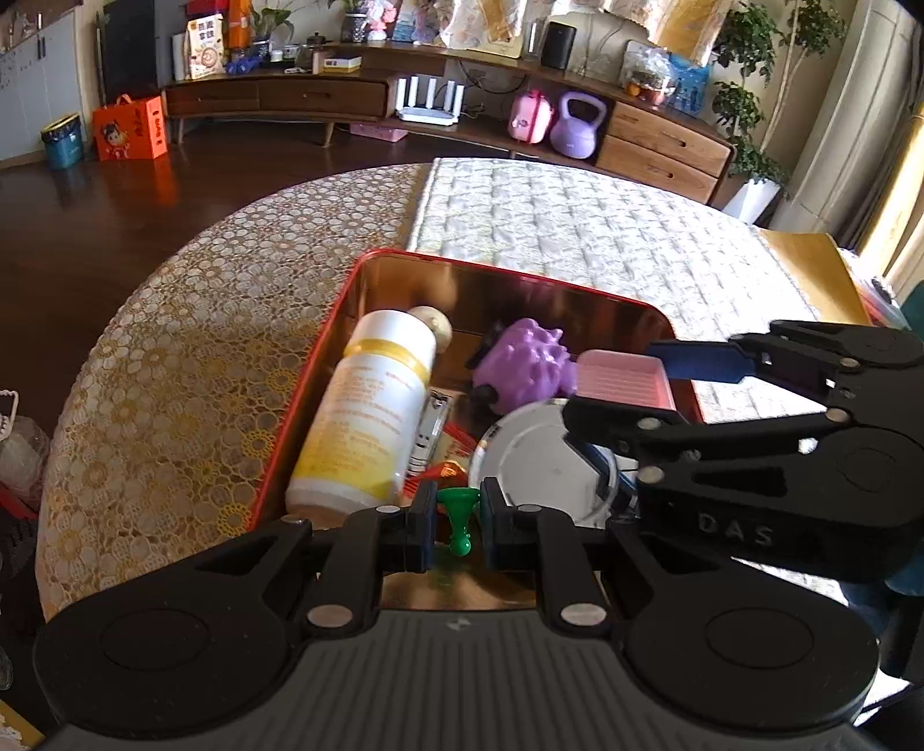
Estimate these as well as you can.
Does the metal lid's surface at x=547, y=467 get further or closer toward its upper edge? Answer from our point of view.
Further.

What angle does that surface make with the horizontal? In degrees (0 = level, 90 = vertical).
19°.

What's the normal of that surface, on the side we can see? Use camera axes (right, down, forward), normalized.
(-0.16, -0.56, -0.81)

